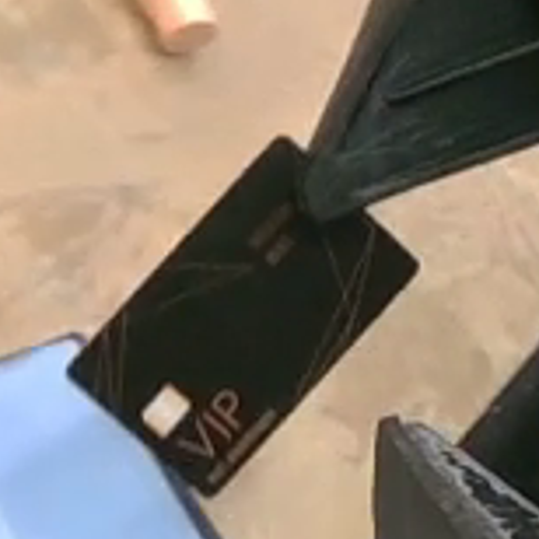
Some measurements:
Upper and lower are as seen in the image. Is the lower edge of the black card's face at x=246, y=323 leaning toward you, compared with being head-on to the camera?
no
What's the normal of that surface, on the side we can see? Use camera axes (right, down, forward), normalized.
[-0.05, 0.18, -0.98]
